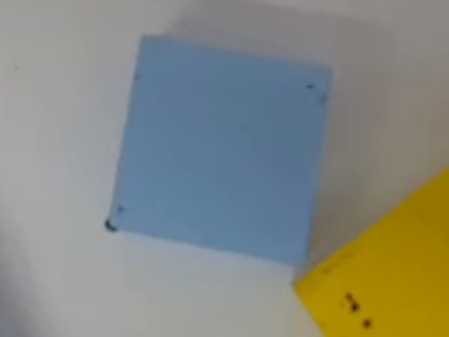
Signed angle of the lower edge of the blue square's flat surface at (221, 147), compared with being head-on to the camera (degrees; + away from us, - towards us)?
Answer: -6
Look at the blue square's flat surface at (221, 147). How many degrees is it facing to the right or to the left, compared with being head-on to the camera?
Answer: 2 degrees left
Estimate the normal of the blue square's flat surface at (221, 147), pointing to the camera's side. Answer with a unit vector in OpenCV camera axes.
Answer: [-0.04, -0.09, -1.00]
